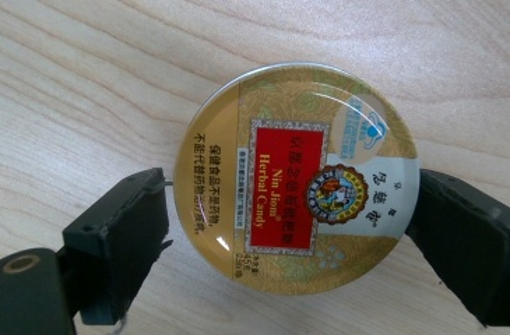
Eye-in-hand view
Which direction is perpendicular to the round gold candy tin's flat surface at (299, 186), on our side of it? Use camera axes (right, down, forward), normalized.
[-0.03, 0.31, -0.95]
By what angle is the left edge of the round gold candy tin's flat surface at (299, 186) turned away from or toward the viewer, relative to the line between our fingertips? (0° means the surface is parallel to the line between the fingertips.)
1 deg away from the viewer
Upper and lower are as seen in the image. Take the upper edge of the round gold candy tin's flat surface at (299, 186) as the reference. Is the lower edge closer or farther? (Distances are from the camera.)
farther
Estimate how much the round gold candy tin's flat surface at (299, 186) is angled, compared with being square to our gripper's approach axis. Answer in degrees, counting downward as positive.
0
